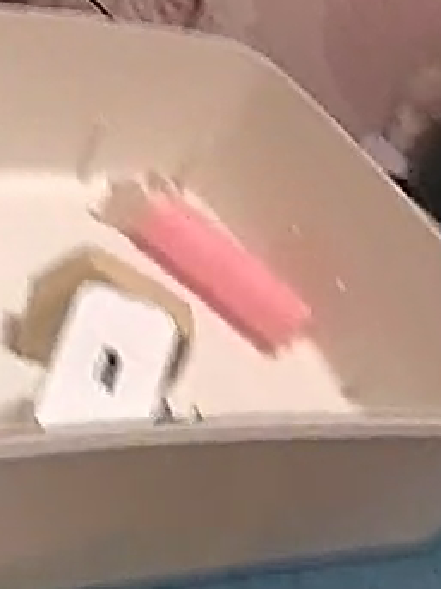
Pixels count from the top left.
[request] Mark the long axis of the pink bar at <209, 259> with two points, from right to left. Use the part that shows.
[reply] <301, 341> and <114, 181>
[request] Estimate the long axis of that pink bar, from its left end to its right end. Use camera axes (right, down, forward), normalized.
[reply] x=0.71, y=0.65, z=-0.27
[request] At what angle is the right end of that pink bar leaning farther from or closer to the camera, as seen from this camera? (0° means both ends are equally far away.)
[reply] 17 degrees closer.
